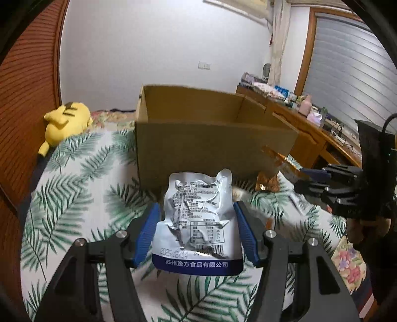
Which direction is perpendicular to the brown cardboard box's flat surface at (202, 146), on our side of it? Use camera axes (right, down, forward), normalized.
x=0.29, y=0.64, z=-0.71
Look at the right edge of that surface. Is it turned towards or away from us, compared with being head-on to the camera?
Away
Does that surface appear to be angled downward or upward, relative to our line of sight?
Down
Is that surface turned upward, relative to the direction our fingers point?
No
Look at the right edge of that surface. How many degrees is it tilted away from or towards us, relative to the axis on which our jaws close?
Away by 16 degrees
